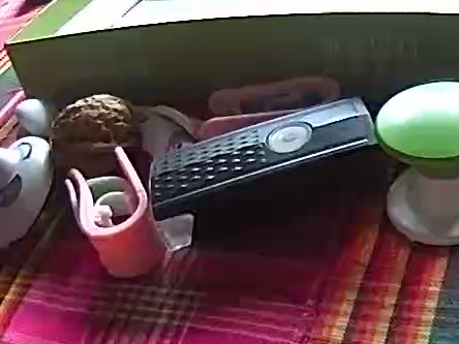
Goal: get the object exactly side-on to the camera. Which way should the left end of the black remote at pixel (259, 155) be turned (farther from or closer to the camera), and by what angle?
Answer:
turn it closer to the camera by 1°
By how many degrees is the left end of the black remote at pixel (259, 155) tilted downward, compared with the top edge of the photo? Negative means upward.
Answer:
18
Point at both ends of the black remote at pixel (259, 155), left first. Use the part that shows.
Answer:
(148, 194) and (372, 120)
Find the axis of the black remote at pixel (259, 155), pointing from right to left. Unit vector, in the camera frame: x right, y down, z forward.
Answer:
[-0.95, 0.31, 0.07]
